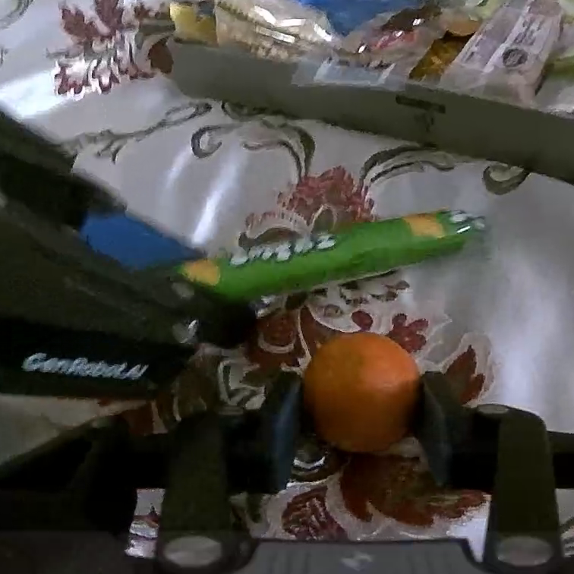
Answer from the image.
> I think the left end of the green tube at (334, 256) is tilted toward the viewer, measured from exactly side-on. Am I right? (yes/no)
yes
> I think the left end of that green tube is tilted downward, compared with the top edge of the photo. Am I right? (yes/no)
yes
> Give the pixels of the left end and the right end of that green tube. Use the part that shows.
(183, 289) and (484, 224)
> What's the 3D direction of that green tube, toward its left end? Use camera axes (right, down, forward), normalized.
x=-0.96, y=0.22, z=-0.19
